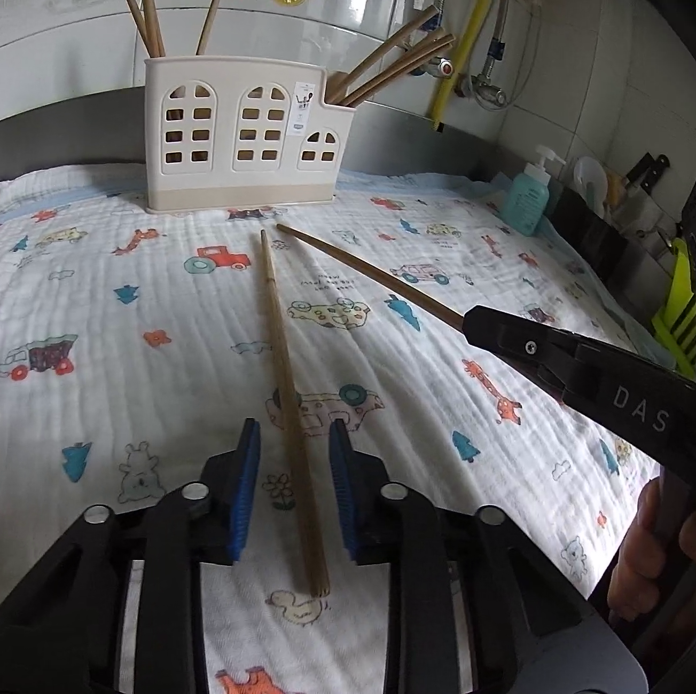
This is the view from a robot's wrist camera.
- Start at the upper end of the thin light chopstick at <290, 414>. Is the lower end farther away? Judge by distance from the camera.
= No.
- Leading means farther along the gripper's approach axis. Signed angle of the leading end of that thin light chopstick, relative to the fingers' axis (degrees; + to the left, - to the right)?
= 10
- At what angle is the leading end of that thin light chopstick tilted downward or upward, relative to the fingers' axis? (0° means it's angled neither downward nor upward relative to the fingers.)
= Up by 34 degrees.
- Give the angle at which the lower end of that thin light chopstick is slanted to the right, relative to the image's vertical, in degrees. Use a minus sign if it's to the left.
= 9
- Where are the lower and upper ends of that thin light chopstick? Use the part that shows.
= <321, 596> and <262, 229>
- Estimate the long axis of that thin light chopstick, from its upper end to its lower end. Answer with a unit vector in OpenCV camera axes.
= [0.25, 0.75, -0.61]
